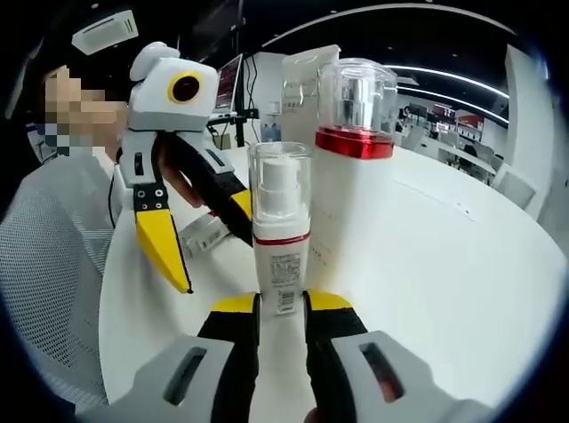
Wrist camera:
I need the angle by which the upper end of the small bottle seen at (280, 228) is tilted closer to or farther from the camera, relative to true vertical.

8 deg farther from the camera.

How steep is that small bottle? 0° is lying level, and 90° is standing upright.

82 deg.

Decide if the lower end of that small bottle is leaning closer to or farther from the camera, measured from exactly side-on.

Farther from the camera.

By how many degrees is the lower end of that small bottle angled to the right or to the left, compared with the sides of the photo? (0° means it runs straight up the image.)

1 deg to the right.

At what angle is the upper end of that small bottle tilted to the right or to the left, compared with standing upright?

0 deg.

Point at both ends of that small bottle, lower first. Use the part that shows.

(282, 314) and (279, 142)

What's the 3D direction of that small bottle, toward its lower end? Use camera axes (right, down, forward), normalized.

x=0.01, y=0.92, z=0.40

